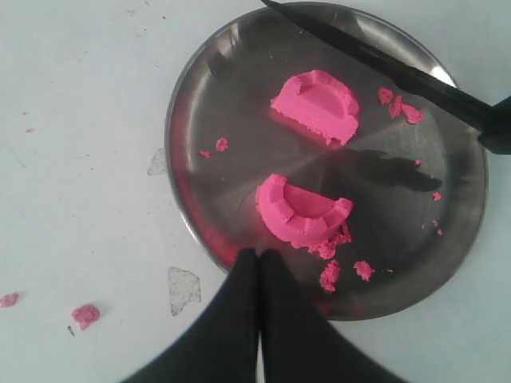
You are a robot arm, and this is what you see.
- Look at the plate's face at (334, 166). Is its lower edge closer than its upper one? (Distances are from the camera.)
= yes
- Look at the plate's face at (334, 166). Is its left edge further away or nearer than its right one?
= nearer
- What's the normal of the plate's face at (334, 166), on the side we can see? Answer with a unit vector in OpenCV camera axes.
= x=0.18, y=-0.26, z=-0.95
